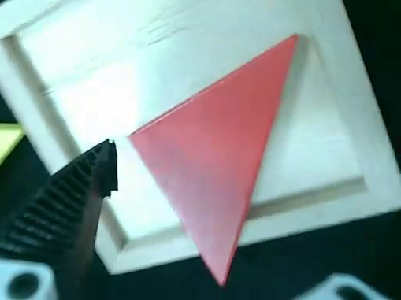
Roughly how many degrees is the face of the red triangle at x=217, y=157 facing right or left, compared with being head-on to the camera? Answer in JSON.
{"direction": "left", "degrees": 6}
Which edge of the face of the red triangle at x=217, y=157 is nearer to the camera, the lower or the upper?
The upper edge.
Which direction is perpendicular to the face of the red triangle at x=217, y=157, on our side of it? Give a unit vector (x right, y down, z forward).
(-0.14, 0.41, -0.90)
